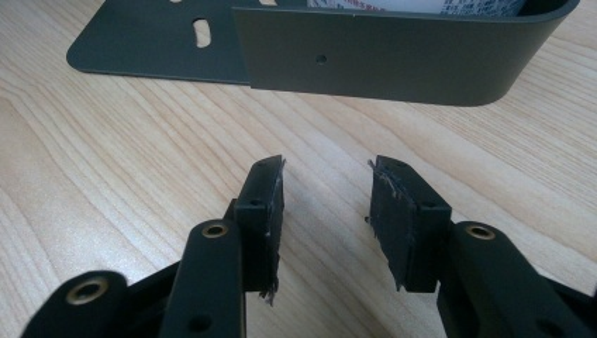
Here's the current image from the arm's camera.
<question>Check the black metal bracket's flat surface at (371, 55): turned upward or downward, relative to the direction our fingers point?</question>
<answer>down</answer>
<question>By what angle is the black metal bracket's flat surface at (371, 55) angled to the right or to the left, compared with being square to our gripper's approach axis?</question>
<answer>9 degrees left</answer>
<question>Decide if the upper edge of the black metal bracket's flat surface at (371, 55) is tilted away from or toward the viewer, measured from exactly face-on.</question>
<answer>toward</answer>
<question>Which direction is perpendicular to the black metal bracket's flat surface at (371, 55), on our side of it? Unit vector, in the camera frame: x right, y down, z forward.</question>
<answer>[-0.12, 0.87, -0.49]</answer>
